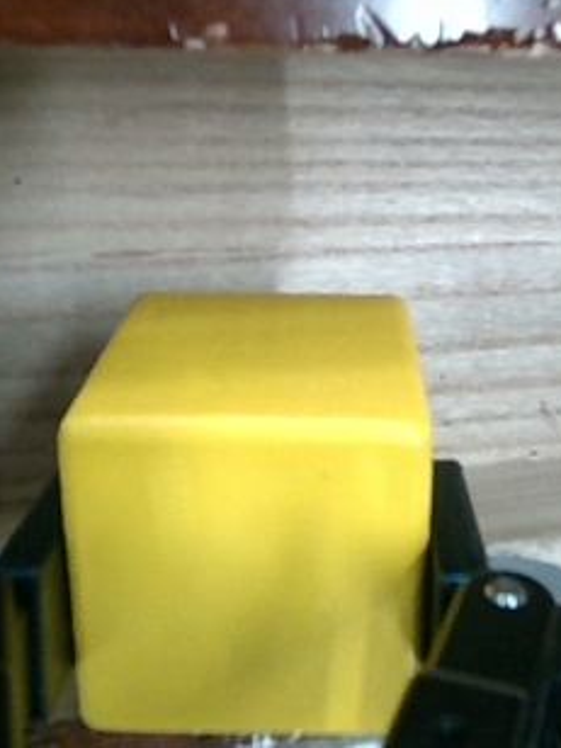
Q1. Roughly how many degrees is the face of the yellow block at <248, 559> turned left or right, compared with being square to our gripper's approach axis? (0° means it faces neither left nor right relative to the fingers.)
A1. right by 1°

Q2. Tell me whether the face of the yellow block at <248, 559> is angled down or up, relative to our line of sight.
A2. down

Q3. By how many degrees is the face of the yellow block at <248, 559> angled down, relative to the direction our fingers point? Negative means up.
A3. 4

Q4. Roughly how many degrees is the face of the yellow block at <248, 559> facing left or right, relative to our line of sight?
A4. left by 3°

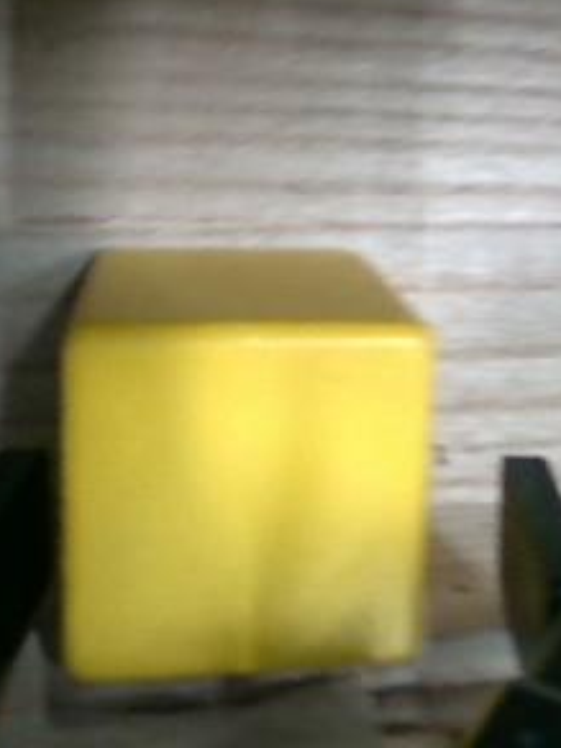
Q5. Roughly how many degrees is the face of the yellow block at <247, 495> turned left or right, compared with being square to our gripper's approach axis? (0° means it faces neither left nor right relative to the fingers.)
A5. right by 10°

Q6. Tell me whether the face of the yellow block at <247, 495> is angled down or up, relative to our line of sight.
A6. down

